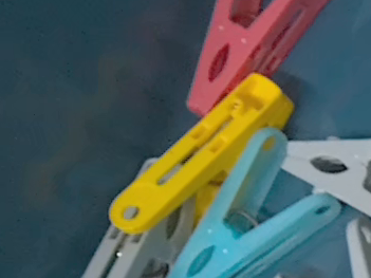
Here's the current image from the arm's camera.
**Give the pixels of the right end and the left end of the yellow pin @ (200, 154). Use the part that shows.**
(276, 85) and (119, 229)

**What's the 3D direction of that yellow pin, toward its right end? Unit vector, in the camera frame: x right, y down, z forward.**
[0.72, -0.69, 0.08]

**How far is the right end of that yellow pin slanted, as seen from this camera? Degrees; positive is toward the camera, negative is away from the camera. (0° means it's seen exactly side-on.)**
-5

